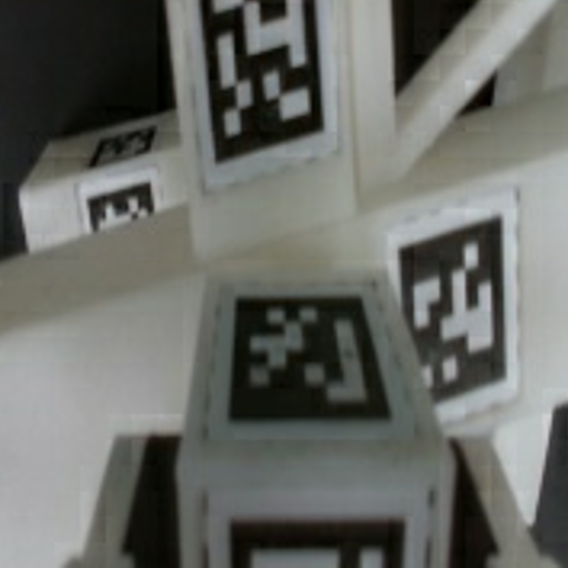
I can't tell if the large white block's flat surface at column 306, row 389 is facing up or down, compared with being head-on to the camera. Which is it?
Up.
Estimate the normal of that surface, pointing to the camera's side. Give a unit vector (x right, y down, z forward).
x=0.02, y=-0.89, z=-0.45
